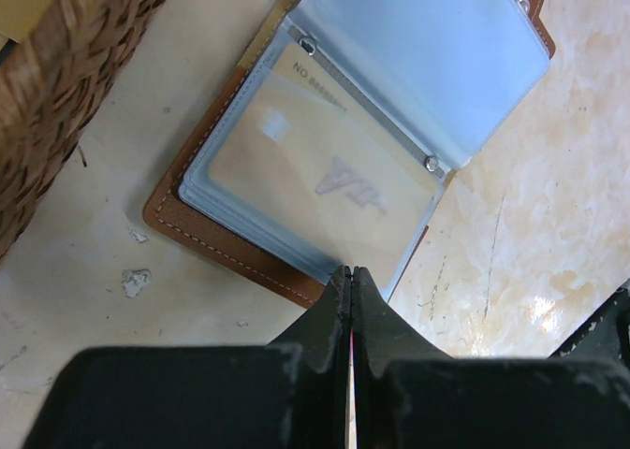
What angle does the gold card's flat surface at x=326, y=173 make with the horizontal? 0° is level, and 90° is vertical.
2 deg
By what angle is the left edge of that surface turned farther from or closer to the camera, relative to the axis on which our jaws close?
Closer to the camera by 33 deg
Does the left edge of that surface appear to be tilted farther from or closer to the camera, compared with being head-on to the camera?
Closer to the camera
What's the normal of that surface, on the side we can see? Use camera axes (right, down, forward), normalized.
[0.46, 0.12, -0.88]
